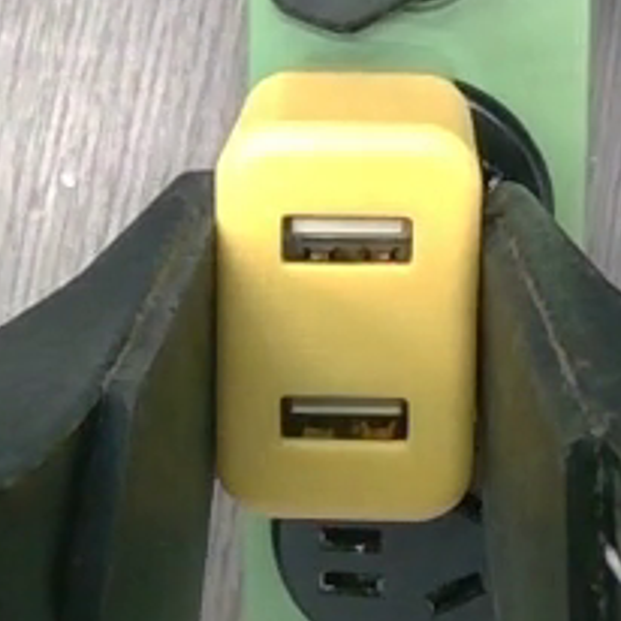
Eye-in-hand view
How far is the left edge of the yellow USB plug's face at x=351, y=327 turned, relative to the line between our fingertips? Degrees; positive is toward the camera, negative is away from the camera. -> -1
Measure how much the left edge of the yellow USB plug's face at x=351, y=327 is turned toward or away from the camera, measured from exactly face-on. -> 2 deg away from the camera
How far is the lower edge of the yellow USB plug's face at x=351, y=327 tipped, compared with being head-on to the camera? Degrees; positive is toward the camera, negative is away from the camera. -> -20
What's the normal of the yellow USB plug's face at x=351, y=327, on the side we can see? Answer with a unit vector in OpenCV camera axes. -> (-0.06, 0.33, -0.94)
